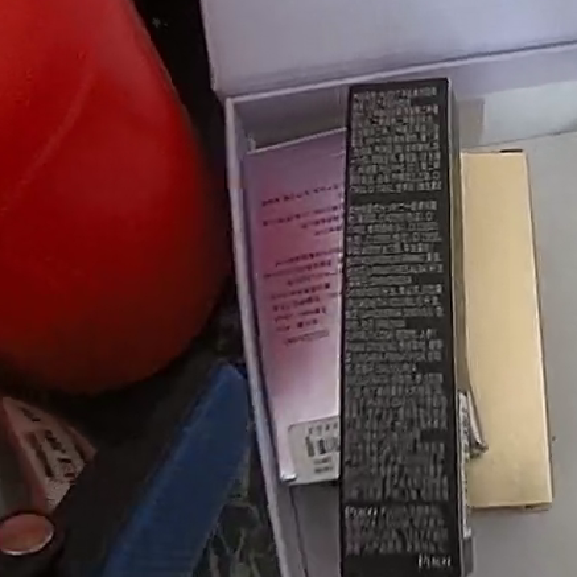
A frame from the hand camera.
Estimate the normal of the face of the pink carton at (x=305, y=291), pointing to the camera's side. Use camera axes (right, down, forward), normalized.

[-0.25, -0.31, -0.92]

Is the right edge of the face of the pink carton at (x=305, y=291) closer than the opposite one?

yes

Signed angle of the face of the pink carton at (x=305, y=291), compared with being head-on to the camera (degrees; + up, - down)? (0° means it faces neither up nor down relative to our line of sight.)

19

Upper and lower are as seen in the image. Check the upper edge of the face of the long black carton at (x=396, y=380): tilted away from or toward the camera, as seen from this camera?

away

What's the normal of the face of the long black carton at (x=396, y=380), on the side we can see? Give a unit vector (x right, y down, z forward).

[-0.25, -0.27, -0.93]

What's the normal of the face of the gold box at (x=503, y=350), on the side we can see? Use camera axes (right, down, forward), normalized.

[-0.09, -0.27, -0.96]

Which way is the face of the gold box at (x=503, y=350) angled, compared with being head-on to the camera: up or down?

up

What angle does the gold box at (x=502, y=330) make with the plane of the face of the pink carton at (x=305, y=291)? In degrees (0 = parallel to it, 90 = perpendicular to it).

3°

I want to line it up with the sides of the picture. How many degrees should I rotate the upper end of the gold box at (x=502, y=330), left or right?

turn it 3° right

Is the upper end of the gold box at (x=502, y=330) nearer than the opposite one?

no

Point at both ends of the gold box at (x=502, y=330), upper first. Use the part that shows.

(x=491, y=151) and (x=513, y=509)

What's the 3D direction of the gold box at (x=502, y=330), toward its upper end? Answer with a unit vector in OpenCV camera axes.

[0.03, -0.96, 0.27]

